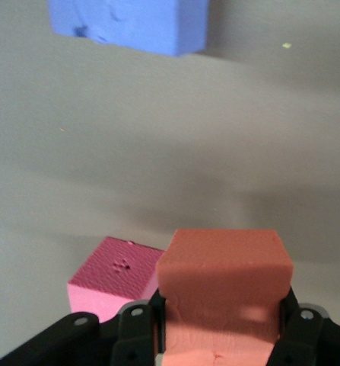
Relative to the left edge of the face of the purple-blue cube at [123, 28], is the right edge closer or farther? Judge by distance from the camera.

Closer

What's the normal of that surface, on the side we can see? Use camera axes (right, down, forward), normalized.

(-0.33, 0.46, -0.82)

